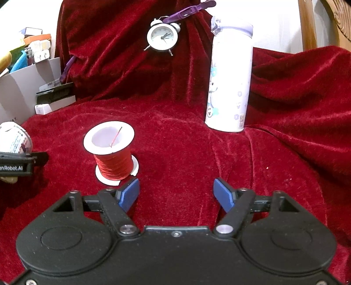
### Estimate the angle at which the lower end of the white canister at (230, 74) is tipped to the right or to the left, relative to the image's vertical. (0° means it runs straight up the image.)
4 degrees to the left

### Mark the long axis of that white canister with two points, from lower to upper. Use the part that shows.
(223, 131) and (232, 17)

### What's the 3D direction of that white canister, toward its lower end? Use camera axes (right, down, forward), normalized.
x=-0.05, y=0.93, z=0.36

